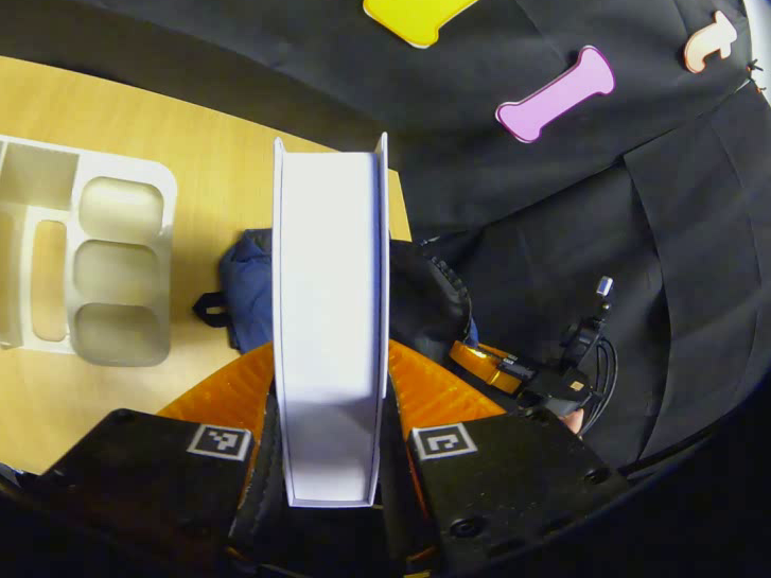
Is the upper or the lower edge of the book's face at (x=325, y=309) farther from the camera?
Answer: Lower.
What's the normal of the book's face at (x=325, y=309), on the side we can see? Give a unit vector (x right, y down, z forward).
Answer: [0.13, 0.12, -0.98]
